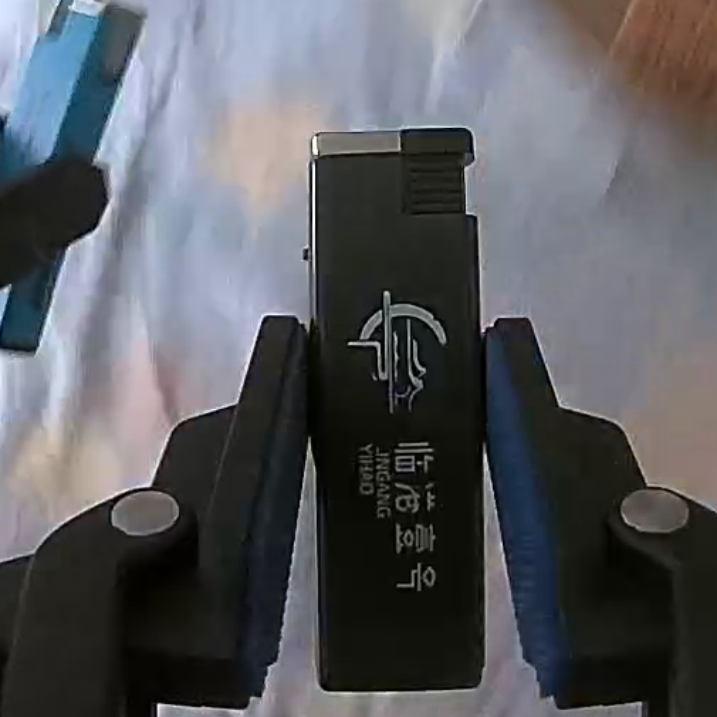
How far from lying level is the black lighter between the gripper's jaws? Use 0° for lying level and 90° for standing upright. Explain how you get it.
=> Ends: lower (405,693); upper (384,129)
Axis, upper to lower (right, down, forward): (0.03, 1.00, -0.04)
Up: (-0.40, -0.19, -0.90)
Result: 9 deg
